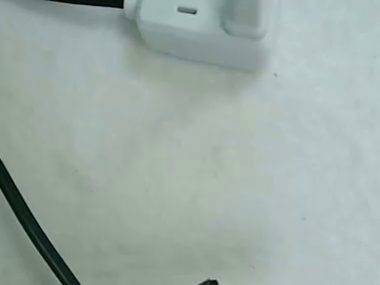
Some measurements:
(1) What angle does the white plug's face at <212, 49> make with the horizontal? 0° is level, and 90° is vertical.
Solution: 62°.
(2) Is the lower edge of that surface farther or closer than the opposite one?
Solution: Farther.
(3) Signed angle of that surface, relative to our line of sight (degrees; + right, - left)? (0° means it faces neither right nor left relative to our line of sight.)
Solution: -16
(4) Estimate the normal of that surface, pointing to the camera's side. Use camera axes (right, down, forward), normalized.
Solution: x=-0.25, y=0.71, z=-0.66
